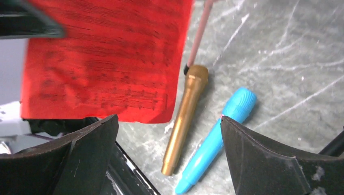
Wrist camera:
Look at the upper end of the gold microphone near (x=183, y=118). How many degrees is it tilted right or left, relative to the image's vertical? 18 degrees right
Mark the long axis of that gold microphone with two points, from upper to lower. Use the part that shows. (x=201, y=65) and (x=165, y=175)
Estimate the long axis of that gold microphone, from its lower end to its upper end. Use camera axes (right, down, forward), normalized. (0.31, -0.95, 0.03)
